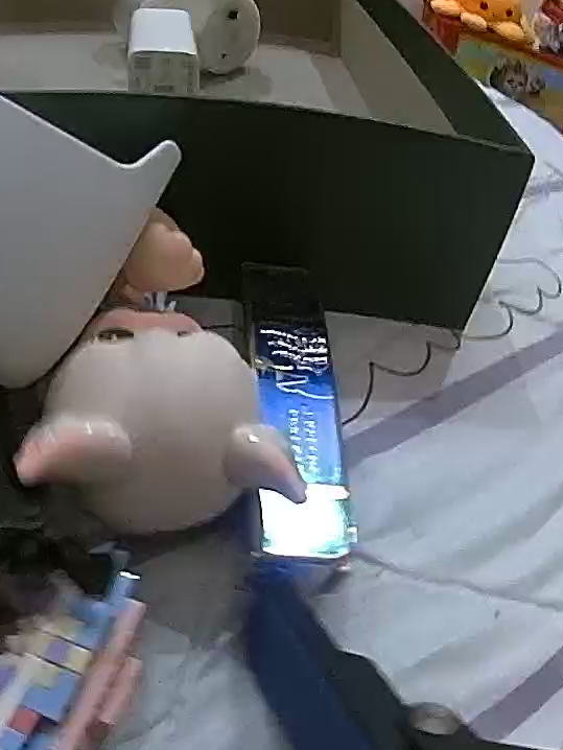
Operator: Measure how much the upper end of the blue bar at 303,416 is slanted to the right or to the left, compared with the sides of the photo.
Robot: 9 degrees left
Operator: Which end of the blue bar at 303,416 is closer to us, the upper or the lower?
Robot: Lower
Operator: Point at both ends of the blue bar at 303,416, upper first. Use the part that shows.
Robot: 274,261 and 322,573
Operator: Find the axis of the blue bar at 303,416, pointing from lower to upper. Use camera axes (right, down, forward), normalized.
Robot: [-0.11, -0.75, 0.65]
